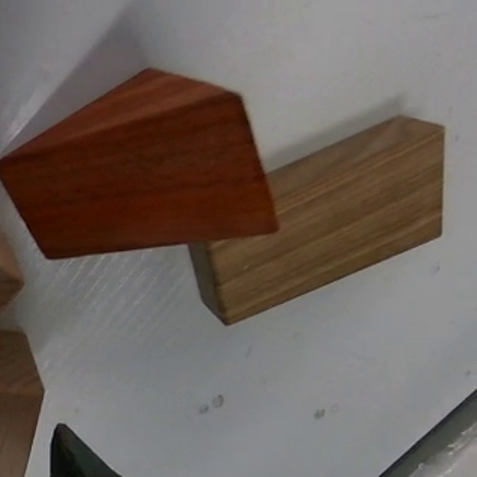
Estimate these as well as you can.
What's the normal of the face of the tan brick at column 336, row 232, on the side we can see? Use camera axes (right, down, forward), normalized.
(0.44, 0.35, -0.83)

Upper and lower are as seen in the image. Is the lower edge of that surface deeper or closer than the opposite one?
Deeper.

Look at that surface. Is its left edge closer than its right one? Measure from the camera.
Yes.

